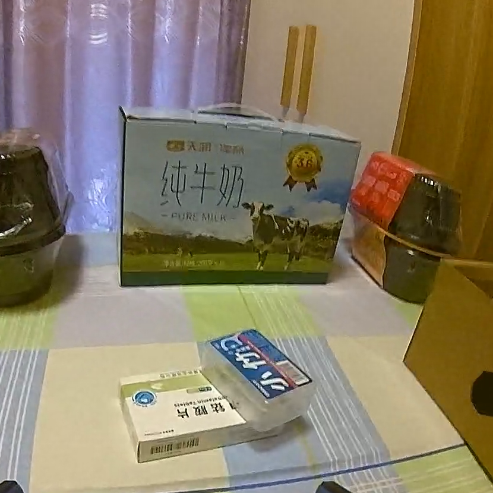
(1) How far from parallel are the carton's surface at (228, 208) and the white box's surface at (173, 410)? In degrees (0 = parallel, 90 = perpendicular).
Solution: 89 degrees
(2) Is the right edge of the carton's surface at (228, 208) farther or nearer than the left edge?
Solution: farther
